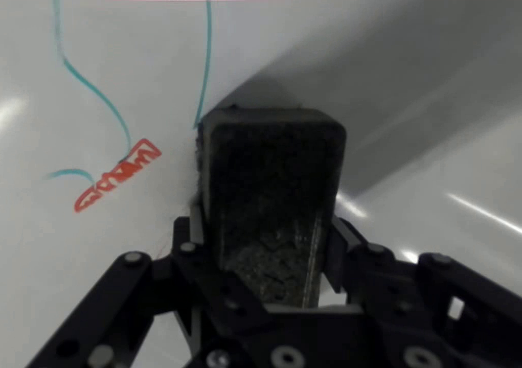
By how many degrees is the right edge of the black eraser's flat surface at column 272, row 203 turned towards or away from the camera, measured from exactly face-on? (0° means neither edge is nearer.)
away by 17°
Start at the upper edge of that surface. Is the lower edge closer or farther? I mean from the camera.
farther
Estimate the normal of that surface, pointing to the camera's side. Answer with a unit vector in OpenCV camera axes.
x=0.24, y=0.31, z=-0.92
